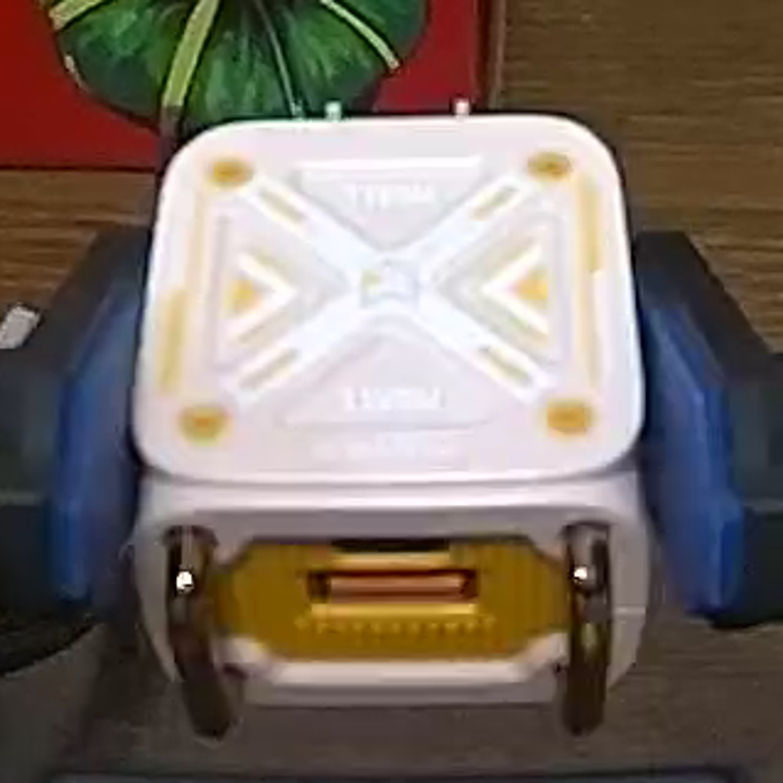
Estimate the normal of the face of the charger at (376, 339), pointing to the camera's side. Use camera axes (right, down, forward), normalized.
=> x=-0.04, y=-0.63, z=-0.77
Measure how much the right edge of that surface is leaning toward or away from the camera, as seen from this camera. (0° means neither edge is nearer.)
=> 3° toward
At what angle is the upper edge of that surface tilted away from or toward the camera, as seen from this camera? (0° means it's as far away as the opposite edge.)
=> 41° away
